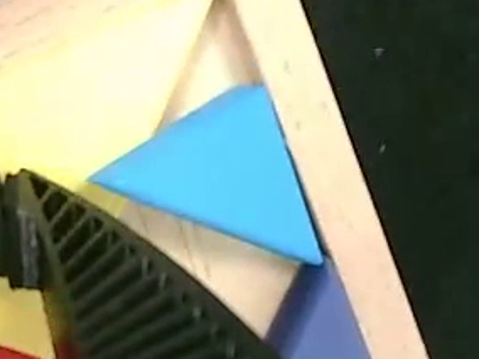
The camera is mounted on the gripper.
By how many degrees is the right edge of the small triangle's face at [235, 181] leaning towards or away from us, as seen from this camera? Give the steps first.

Normal (right, down, forward): x=0.38, y=0.25, z=-0.89
Result: away by 23°

